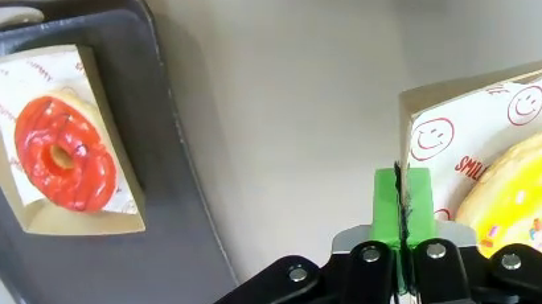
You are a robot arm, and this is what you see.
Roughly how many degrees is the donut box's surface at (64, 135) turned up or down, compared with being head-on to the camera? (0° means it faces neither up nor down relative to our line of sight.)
Down by 24 degrees.

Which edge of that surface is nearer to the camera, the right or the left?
Right.

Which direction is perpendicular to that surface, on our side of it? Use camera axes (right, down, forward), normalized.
x=-0.11, y=0.40, z=-0.91

